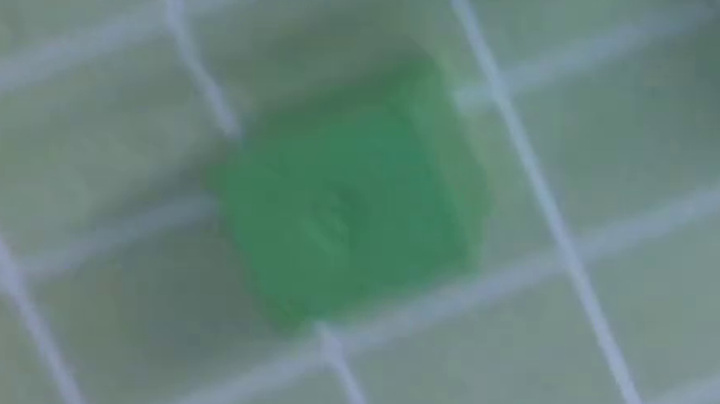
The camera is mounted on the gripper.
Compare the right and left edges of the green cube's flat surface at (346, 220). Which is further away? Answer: Left
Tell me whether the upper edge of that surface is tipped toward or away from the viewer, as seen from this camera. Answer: Toward
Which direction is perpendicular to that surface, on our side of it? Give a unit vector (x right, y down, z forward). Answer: x=-0.14, y=0.29, z=-0.95
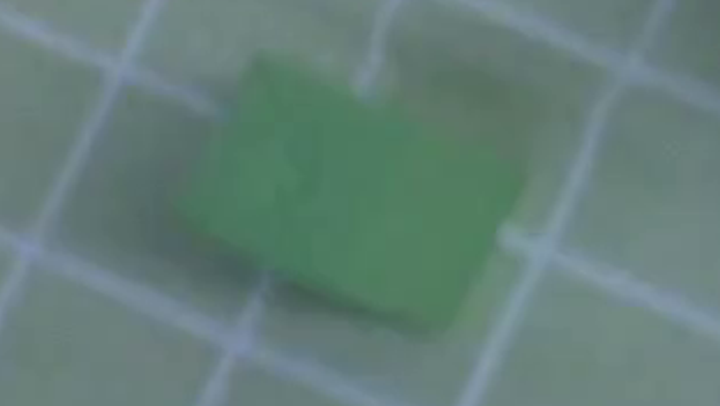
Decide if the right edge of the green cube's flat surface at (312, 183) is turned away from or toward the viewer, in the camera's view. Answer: Toward
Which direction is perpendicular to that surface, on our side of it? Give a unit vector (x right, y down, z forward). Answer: x=-0.55, y=-0.26, z=-0.79
